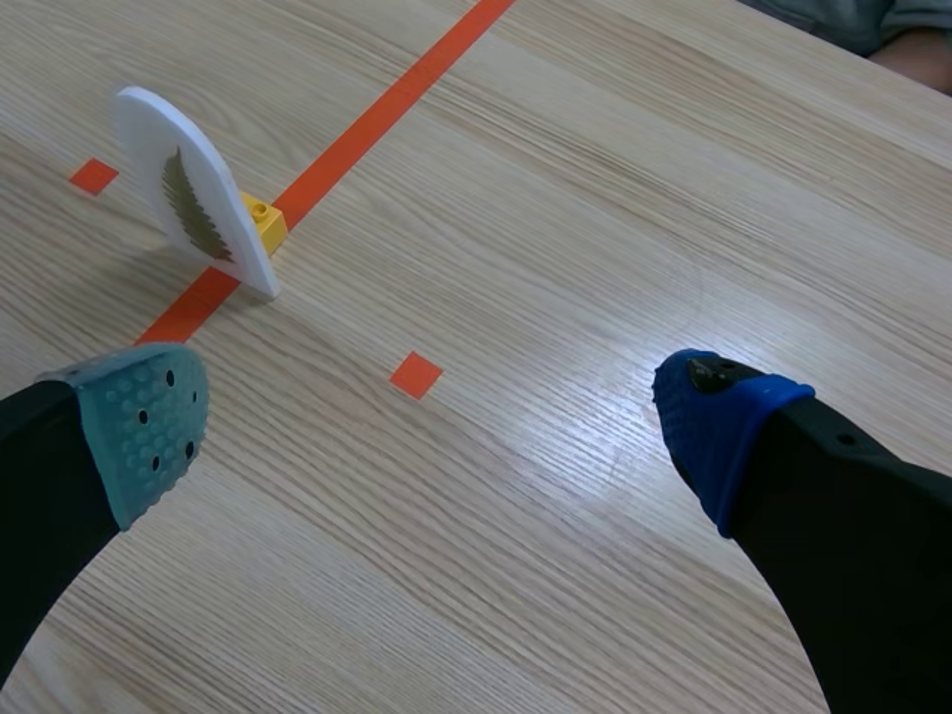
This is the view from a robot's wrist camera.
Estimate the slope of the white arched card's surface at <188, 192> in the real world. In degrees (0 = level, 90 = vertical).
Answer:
87°.
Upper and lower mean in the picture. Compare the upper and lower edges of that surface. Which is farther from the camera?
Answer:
The lower edge.
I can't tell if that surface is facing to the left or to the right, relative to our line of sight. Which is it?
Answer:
To the left.
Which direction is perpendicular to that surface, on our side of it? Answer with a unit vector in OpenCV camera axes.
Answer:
(-0.42, 0.79, -0.44)
